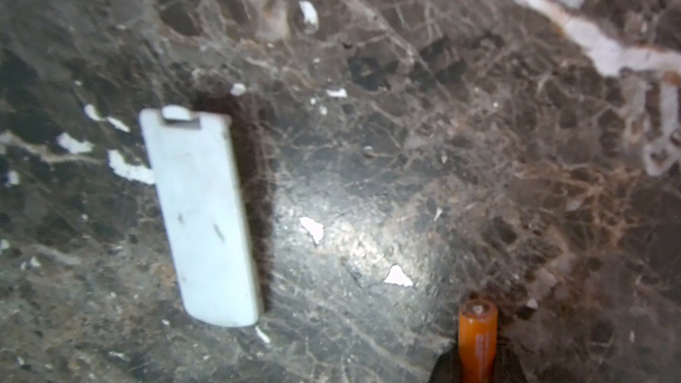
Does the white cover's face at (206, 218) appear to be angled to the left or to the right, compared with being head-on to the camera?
left
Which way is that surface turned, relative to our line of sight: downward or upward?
down
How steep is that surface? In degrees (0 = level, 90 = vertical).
6°
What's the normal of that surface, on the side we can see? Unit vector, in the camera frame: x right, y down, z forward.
(-0.47, 0.33, -0.82)
